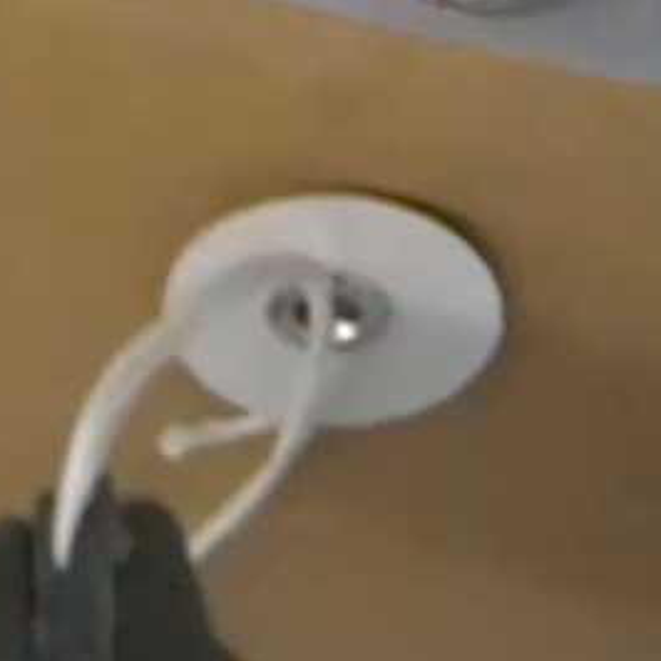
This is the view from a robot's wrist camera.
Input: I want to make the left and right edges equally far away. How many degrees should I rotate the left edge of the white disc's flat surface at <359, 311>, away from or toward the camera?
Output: 0°
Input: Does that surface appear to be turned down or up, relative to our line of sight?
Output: down
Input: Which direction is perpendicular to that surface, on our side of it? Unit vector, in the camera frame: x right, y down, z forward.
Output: [-0.01, 0.77, -0.64]
